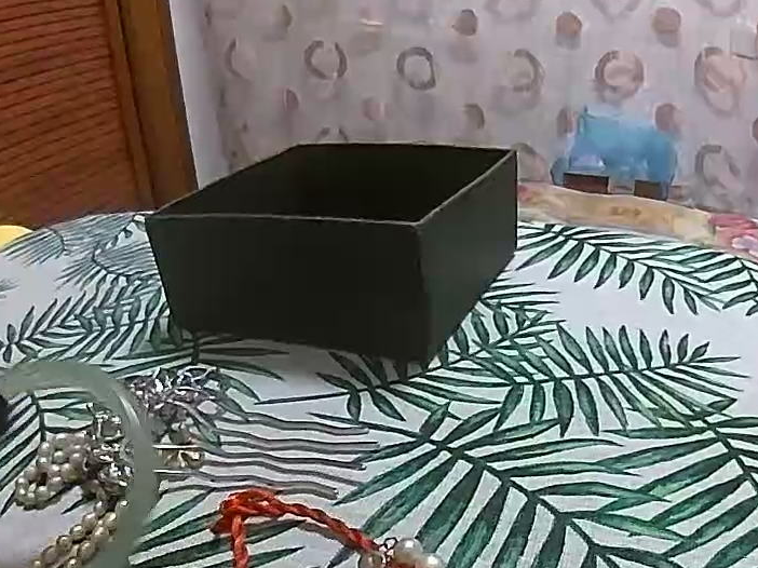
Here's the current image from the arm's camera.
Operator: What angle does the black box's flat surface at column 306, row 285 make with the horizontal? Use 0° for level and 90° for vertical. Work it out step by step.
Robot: Normal (right, down, forward): (-0.43, 0.41, -0.81)
Up: (-0.09, -0.91, -0.40)
Result: 89°
